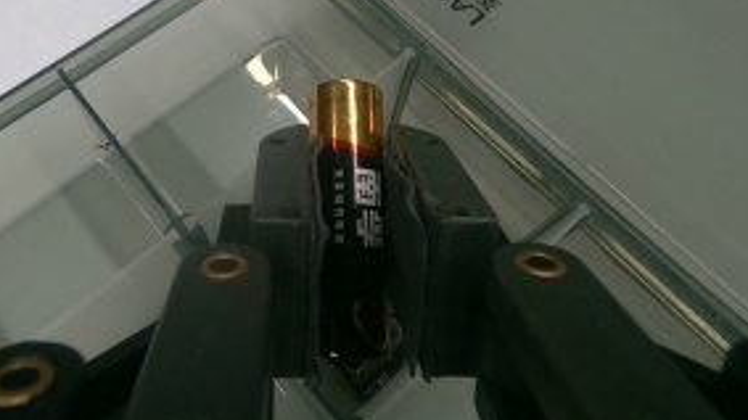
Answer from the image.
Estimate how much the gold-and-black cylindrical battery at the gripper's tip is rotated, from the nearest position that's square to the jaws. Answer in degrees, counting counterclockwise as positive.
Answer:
3
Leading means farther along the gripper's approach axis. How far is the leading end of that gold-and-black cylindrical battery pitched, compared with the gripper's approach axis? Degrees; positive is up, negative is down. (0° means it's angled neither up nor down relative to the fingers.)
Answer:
53
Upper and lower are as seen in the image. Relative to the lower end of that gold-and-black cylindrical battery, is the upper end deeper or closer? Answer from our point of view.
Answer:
Deeper
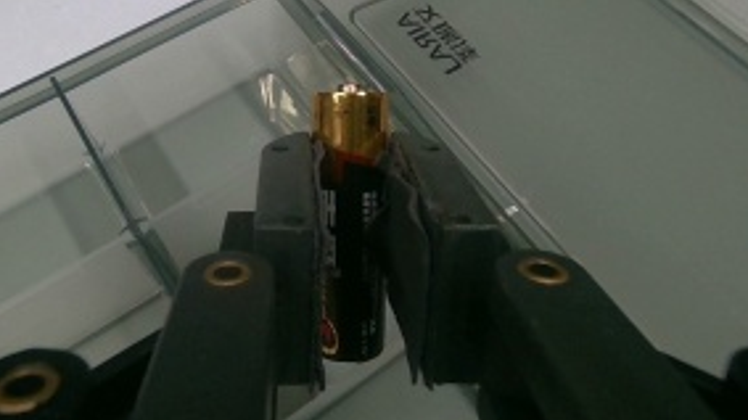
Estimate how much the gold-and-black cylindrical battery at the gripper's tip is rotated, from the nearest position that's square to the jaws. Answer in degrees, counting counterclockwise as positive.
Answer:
3
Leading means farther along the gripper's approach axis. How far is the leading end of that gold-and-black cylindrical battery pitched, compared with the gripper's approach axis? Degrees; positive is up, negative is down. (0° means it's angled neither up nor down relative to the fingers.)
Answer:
67
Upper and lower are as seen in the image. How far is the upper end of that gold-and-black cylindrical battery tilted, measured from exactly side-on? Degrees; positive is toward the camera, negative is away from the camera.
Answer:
3
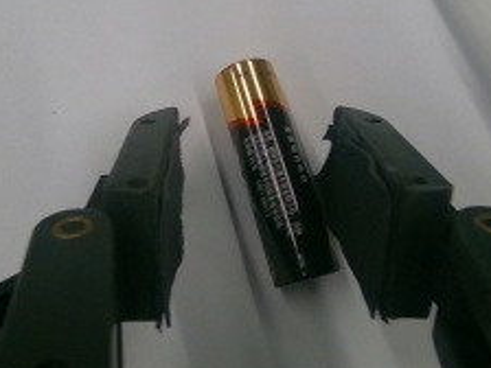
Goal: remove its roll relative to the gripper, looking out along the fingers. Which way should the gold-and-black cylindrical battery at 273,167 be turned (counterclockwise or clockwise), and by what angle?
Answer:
Turn it clockwise by 20°
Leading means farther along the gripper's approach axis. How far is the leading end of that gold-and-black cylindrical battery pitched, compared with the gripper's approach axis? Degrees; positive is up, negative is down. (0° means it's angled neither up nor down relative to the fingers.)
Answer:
52
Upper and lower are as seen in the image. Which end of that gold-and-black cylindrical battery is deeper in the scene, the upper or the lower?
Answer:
The upper end
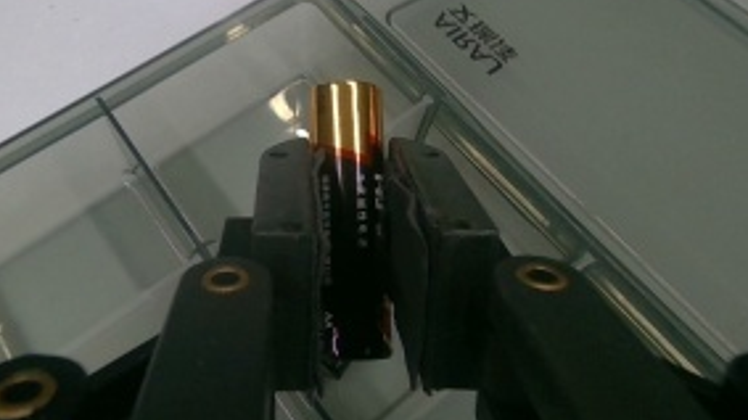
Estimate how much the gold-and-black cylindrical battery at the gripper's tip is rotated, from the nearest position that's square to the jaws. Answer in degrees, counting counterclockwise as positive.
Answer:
1
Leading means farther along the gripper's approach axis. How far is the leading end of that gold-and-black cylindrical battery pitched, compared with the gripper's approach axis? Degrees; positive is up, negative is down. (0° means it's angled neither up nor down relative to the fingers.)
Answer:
60
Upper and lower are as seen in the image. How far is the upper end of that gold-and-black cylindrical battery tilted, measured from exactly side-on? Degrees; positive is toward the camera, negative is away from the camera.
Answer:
-5
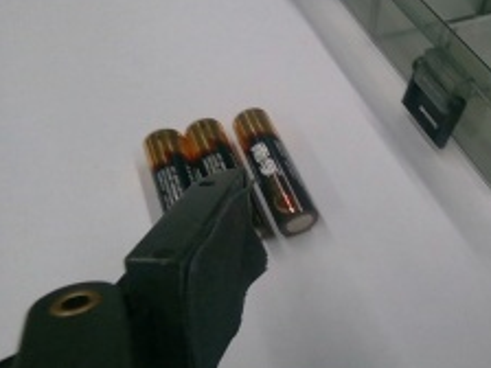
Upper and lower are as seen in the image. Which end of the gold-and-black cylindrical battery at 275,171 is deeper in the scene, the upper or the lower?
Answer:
The upper end
